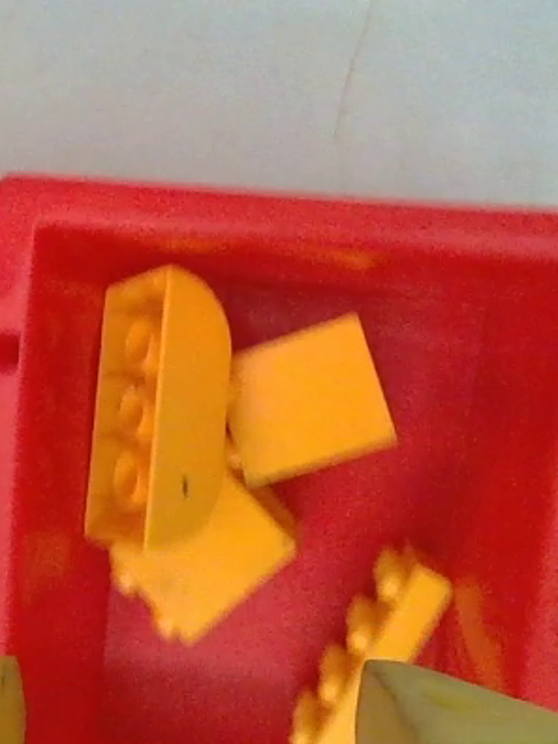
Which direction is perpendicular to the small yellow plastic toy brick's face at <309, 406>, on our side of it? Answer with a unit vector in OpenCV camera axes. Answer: (-0.05, -0.02, -1.00)
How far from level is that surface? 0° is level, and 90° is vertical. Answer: 1°
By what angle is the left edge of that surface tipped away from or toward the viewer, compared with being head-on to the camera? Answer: 0°
